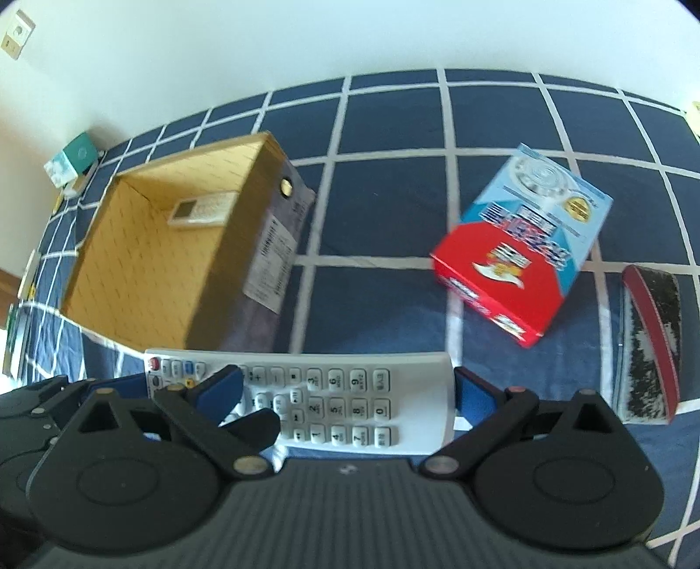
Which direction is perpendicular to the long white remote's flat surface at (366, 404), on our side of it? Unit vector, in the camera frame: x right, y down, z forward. x=-0.23, y=-0.05, z=-0.97
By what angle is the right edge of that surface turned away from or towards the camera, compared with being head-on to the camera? 11 degrees towards the camera
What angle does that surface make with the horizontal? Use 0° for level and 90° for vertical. 18 degrees
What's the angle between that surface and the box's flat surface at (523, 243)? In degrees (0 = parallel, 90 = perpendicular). 17 degrees
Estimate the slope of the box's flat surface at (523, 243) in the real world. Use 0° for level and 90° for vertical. 1 degree
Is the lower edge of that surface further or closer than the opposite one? closer
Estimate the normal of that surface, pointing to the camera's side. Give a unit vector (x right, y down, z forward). x=-0.31, y=-0.33, z=-0.89
